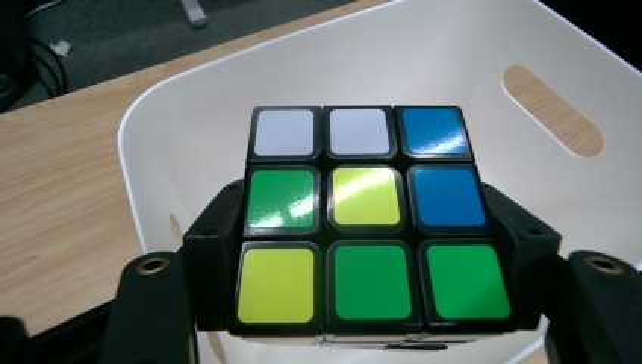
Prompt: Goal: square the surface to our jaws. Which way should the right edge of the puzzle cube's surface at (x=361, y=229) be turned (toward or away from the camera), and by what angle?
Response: 0 degrees

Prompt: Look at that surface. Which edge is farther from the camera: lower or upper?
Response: the upper edge

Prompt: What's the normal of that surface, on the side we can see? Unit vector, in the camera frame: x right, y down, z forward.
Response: (-0.01, -0.51, -0.86)

